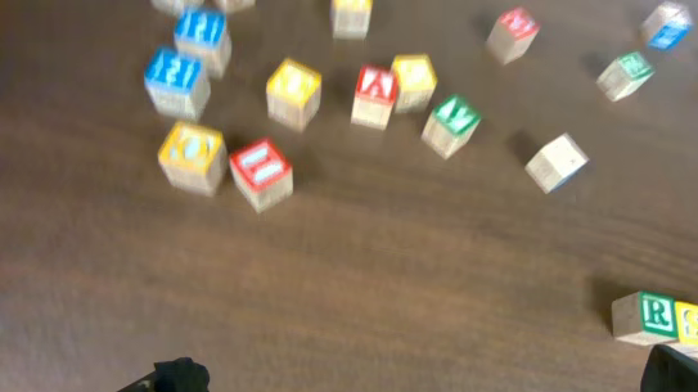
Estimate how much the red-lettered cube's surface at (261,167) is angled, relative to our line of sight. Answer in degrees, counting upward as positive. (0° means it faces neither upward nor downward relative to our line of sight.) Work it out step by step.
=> Normal (right, down, forward): [0.10, -0.45, -0.89]
Result: 31
